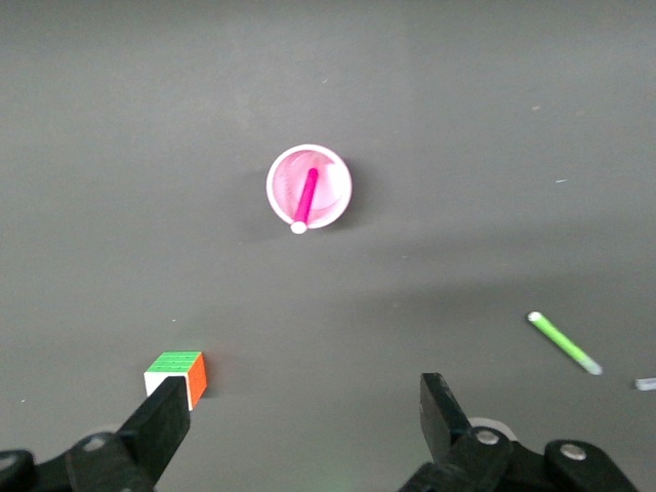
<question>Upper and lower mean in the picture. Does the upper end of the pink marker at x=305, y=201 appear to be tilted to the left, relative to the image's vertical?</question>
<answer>Nope</answer>
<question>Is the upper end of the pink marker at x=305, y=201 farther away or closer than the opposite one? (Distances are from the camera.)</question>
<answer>Farther away</answer>
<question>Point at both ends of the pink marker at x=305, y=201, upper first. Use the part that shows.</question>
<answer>x=314, y=168 and x=297, y=233</answer>
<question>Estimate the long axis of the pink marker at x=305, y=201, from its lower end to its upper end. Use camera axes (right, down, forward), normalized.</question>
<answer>(0.16, -0.78, 0.61)</answer>
